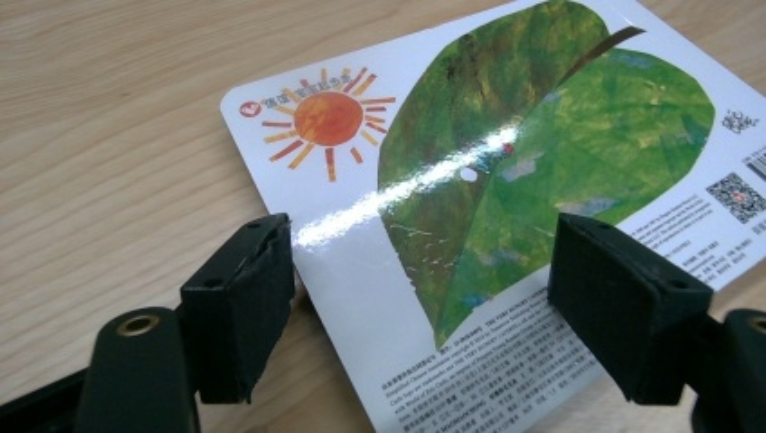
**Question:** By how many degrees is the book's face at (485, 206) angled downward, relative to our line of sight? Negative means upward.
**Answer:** -30

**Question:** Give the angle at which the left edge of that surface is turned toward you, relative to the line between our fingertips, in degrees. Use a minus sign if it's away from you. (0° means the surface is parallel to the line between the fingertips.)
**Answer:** 5

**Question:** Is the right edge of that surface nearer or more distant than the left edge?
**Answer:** more distant

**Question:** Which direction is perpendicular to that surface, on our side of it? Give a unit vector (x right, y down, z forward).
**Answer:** [0.09, -0.45, -0.89]

